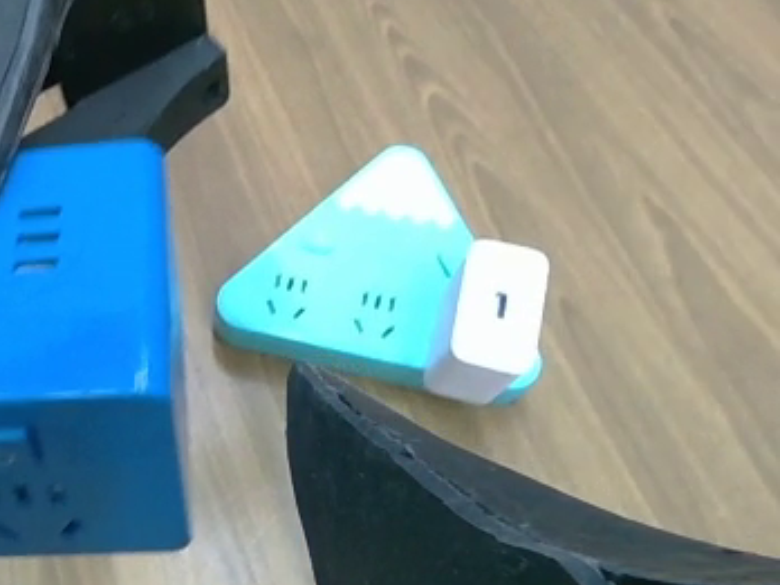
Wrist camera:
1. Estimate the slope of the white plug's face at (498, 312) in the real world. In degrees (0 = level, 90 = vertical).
12 deg
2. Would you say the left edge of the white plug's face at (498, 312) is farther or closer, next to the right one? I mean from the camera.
Closer
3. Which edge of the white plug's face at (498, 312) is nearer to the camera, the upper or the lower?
Lower
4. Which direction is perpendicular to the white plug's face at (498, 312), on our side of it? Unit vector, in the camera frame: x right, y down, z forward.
x=0.13, y=-0.36, z=-0.92
